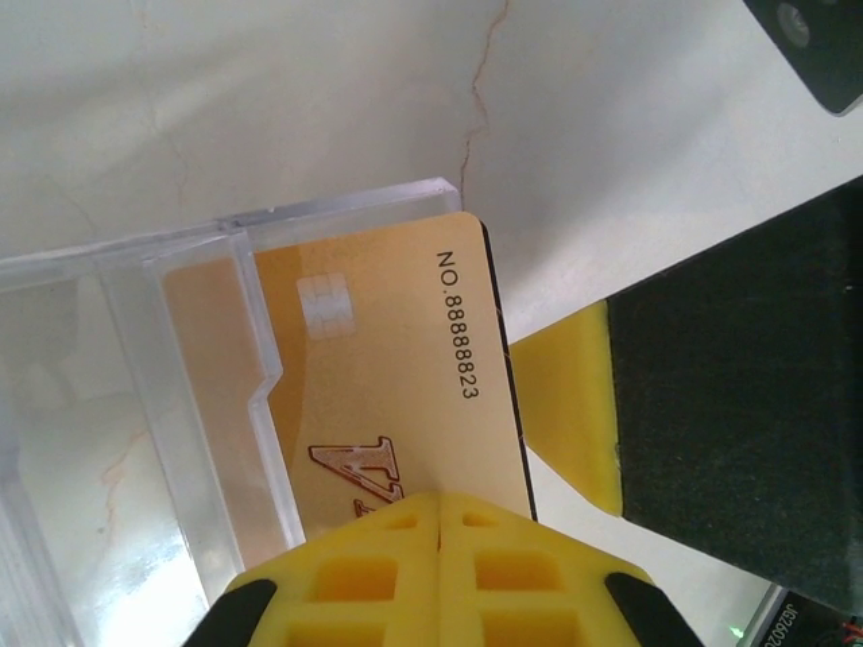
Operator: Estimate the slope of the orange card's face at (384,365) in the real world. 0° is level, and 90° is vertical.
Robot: 36 deg
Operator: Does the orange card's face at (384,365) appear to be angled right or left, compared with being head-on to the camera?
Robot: Left
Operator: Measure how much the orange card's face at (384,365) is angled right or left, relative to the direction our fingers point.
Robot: Left by 4 deg
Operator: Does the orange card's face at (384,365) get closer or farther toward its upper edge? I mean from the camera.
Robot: Closer
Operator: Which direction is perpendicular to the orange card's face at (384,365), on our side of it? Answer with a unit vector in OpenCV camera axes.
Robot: (-0.08, 0.18, -0.98)
